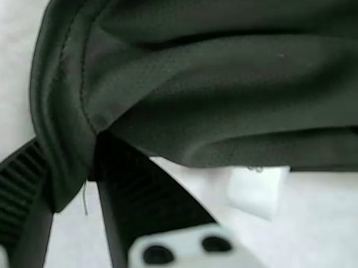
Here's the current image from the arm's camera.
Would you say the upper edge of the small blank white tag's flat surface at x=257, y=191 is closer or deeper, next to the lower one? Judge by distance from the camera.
Closer

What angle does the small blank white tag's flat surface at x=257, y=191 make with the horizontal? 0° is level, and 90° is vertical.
4 deg

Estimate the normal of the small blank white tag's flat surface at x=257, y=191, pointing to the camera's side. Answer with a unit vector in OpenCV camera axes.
(0.06, 0.44, -0.90)

